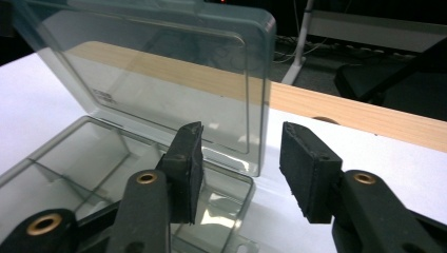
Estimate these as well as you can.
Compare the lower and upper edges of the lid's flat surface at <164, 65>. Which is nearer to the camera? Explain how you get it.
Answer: Normal (right, down, forward): (-0.42, 0.76, -0.49)
Result: upper
